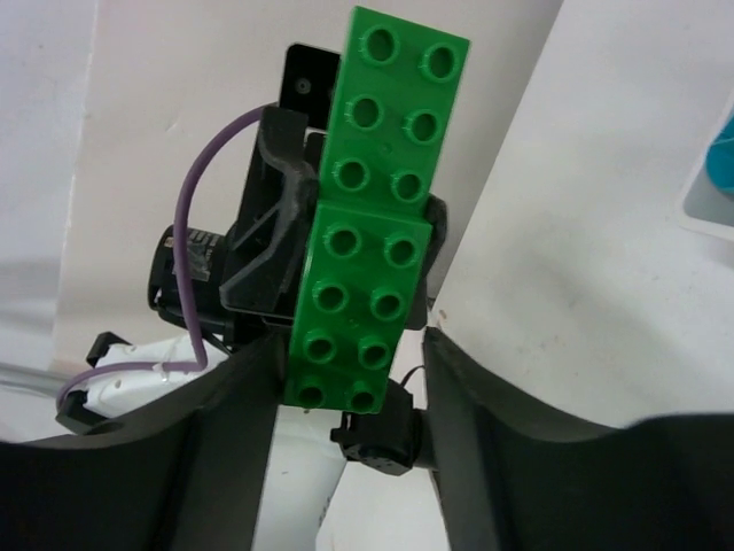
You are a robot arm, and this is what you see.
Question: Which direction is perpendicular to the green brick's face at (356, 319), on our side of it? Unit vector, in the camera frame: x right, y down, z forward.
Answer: [0.04, 0.29, -0.96]

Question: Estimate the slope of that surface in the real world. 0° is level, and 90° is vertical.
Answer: 84°

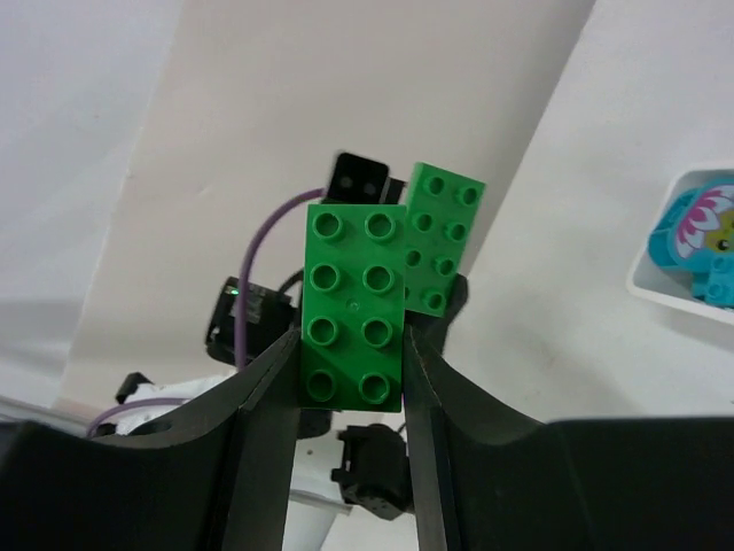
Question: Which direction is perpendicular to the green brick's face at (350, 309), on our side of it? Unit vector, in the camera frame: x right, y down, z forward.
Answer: [-0.05, -0.07, -1.00]

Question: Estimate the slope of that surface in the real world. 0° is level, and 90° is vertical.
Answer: 74°

